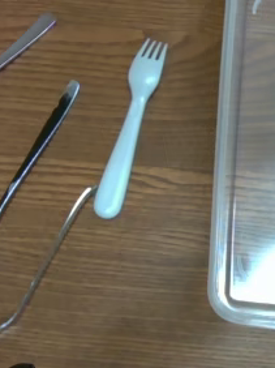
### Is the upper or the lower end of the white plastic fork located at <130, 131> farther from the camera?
upper

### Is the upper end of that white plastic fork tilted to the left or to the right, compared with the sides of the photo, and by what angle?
16° right

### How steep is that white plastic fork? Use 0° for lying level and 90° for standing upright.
1°

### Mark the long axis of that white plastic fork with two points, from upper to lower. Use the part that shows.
<155, 39> and <105, 218>

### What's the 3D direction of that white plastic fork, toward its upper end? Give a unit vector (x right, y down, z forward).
[0.26, -0.94, 0.22]

